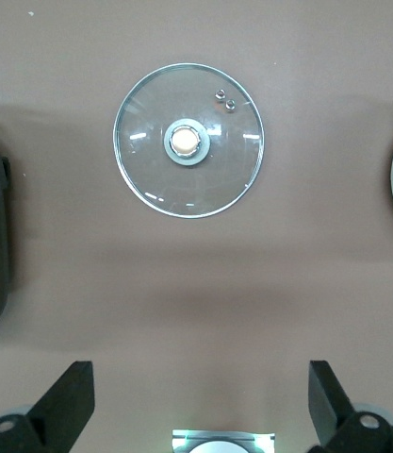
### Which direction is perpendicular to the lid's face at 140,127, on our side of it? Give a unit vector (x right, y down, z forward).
(-0.09, 0.18, -0.98)

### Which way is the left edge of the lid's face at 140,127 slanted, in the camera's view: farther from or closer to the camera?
Farther

